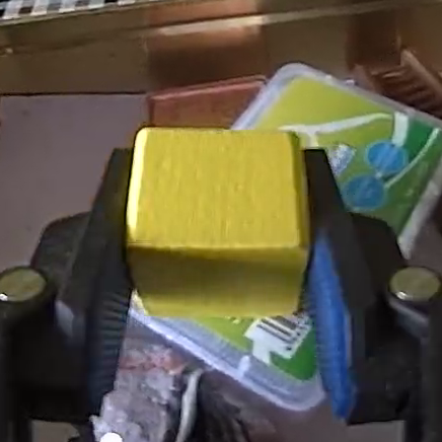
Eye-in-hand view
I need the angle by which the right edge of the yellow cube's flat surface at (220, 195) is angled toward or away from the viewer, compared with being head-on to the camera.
0 degrees

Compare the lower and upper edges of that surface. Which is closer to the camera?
the lower edge

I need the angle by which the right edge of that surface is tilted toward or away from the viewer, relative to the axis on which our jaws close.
toward the viewer by 1 degree

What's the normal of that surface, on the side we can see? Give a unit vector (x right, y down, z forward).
[0.00, -0.37, -0.93]

